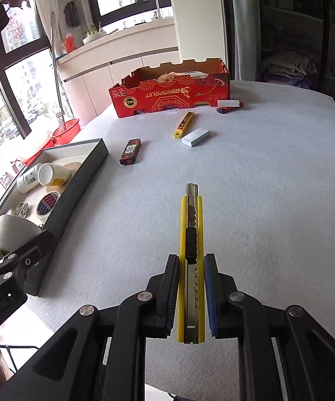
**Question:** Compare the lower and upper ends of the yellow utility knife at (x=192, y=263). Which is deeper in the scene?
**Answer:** The upper end.

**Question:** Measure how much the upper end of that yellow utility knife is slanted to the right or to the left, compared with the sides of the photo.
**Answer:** 1 degree to the left.

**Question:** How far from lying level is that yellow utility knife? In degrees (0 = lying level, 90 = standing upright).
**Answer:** 2 degrees.

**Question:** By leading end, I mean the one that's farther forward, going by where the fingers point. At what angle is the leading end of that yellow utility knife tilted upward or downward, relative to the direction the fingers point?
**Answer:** 37 degrees upward.

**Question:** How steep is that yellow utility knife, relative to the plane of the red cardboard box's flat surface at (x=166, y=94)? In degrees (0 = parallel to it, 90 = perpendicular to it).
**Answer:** 85 degrees.

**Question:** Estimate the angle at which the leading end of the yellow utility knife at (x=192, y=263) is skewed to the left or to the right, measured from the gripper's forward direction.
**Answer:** 1 degree to the left.

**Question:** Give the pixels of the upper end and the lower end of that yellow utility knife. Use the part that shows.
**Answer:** (x=191, y=183) and (x=193, y=343)

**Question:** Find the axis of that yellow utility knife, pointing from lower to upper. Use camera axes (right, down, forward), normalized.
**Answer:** [0.07, -0.75, 0.66]

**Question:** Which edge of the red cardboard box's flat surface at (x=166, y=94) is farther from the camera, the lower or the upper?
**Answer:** The lower edge.

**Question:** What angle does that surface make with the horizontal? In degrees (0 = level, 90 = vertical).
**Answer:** 89 degrees.

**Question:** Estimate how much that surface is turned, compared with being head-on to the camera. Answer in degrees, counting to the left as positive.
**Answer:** 9

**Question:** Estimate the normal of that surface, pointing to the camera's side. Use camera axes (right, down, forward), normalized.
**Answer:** [-0.12, 0.79, -0.59]

